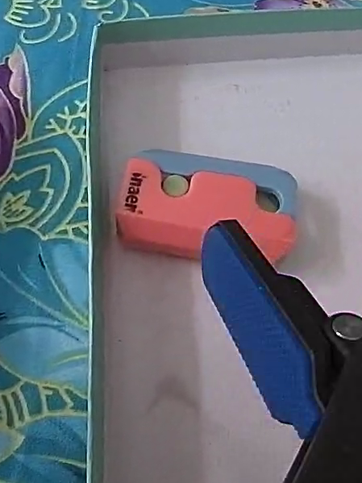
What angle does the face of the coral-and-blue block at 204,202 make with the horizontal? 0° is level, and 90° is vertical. 2 deg
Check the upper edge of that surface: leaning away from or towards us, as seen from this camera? away from us
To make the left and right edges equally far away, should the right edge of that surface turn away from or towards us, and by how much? turn it 9 deg towards us
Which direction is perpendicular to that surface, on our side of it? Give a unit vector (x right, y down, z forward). x=0.11, y=-0.39, z=-0.91
